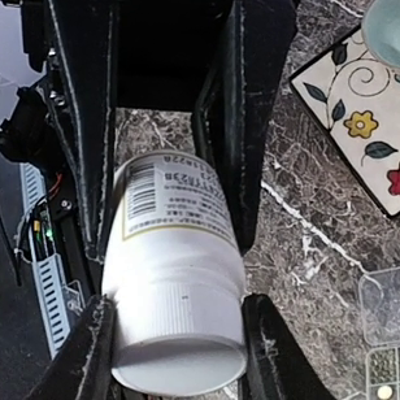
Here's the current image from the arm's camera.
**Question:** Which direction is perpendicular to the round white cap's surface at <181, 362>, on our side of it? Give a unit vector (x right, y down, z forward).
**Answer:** (0.08, 0.63, -0.77)

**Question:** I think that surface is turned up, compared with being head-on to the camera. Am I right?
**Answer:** no

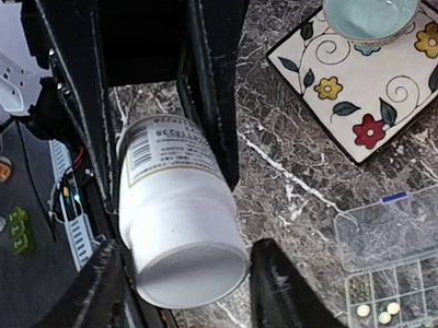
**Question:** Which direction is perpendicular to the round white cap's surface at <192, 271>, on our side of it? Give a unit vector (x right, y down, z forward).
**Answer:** (0.23, 0.56, -0.80)

